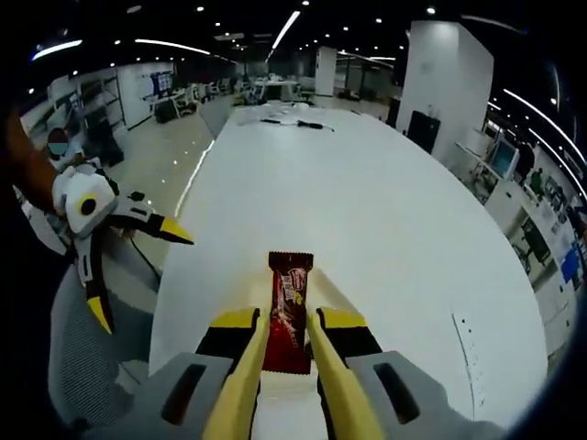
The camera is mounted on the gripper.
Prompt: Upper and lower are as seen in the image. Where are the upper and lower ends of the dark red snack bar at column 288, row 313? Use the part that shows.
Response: column 290, row 253 and column 286, row 373

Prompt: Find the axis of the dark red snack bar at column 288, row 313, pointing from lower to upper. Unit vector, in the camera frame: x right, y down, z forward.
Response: (0.02, -0.72, 0.70)

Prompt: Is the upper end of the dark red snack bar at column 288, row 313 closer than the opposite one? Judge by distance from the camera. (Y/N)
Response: N

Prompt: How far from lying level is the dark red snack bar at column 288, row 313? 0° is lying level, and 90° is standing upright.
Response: 2 degrees.

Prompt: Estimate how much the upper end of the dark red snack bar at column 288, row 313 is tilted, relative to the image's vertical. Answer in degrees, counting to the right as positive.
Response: 2

